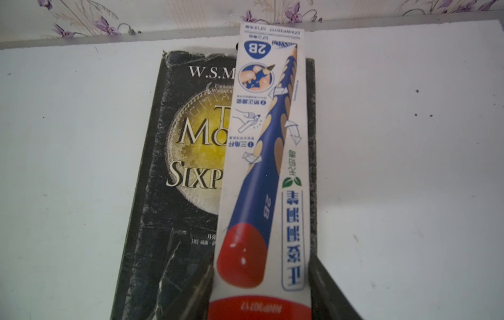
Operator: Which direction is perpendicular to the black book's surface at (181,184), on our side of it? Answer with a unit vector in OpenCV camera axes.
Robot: (-0.06, -0.22, -0.97)
